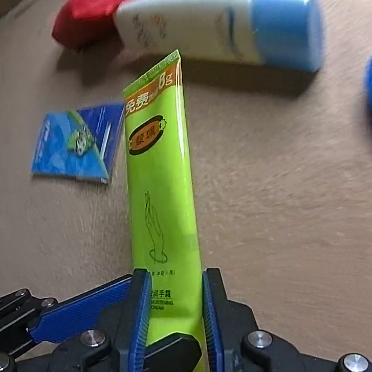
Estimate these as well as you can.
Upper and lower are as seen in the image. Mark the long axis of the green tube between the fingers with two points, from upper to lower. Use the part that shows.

[147, 52] and [180, 350]

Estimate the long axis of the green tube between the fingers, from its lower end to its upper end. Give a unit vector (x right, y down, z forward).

(-0.12, -0.95, 0.27)

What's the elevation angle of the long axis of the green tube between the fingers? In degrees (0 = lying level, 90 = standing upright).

2°

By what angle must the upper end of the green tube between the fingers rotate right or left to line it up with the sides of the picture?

Turn it right by 6°

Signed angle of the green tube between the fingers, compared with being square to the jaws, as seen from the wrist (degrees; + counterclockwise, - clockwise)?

8

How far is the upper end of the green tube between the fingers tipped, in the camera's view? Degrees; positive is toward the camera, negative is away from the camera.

-17

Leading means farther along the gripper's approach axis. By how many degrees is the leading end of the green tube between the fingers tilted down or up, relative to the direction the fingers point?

Up by 61°

